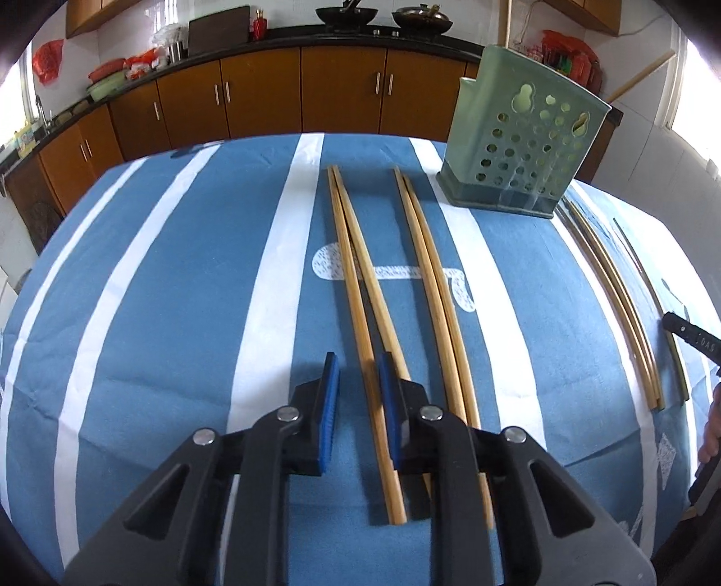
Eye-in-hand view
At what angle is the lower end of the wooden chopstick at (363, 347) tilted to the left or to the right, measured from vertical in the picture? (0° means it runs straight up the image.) right by 11 degrees
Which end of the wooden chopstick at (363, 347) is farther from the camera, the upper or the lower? upper
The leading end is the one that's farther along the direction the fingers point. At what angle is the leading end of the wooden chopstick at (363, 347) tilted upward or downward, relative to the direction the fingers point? up by 38 degrees
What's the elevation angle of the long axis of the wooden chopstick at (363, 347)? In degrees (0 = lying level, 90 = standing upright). 0 degrees
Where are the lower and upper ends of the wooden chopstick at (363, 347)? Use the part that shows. (398, 524) and (330, 168)
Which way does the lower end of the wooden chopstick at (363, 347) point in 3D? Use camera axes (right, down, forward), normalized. [0.16, 0.79, -0.59]
